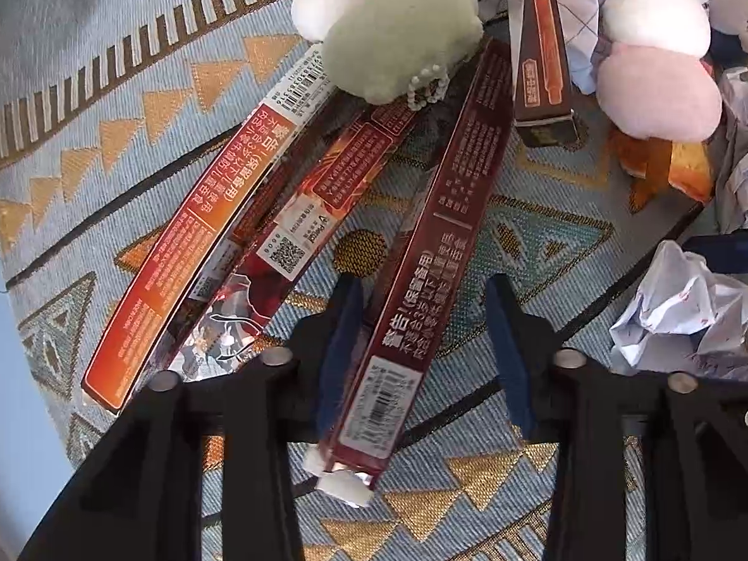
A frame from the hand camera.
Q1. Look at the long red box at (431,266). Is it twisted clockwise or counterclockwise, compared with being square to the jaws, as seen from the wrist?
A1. clockwise

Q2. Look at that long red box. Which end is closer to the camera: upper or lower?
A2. the lower end

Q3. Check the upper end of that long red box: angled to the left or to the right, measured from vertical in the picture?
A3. to the right

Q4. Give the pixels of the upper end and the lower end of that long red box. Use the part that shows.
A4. (510,45) and (343,482)

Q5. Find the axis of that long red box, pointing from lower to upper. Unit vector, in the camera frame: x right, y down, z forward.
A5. [0.39, -0.91, 0.13]

